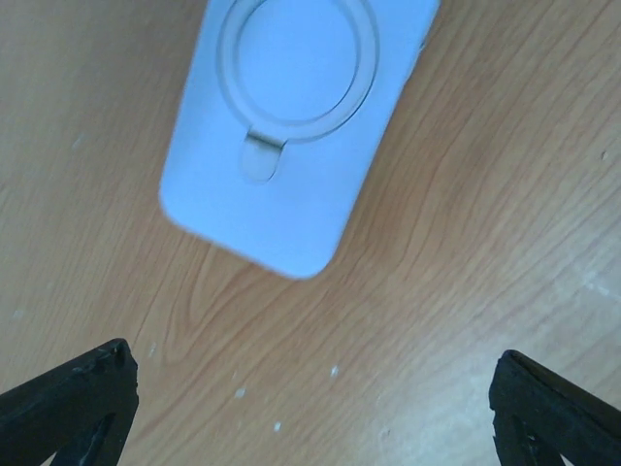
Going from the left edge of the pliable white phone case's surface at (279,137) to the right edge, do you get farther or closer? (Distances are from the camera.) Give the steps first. Normal (right, down, forward): (-0.23, 0.23, -0.95)
Result: closer
